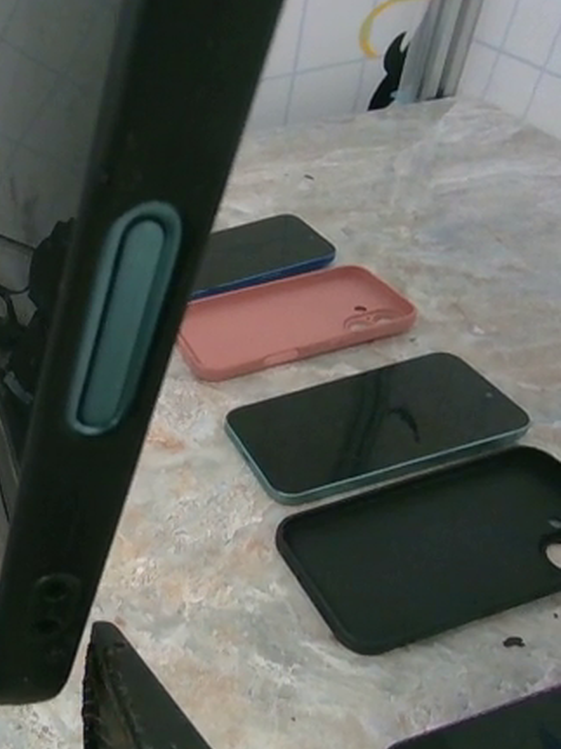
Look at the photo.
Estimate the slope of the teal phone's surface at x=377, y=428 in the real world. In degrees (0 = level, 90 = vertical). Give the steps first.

Normal (right, down, forward): x=0.09, y=-0.76, z=-0.64
Up: x=0.11, y=-0.76, z=-0.64
Result: 1 degree.

